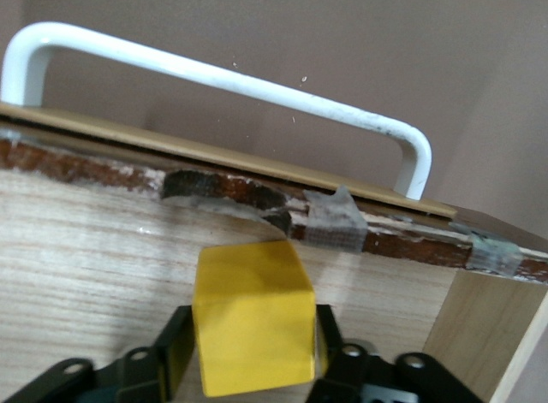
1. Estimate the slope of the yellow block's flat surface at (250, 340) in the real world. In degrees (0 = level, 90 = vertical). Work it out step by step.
Normal (right, down, forward): x=0.09, y=0.23, z=-0.97
Up: x=0.14, y=0.35, z=-0.92
Result: 8 degrees
